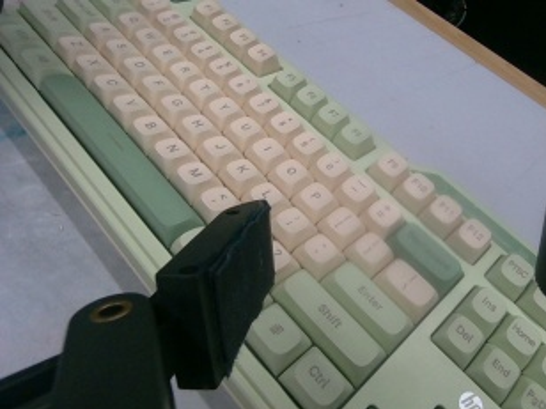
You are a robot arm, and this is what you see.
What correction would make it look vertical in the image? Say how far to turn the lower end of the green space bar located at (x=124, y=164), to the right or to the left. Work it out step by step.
Ends: lower (x=183, y=237); upper (x=52, y=75)
Result: turn it to the left by 39°
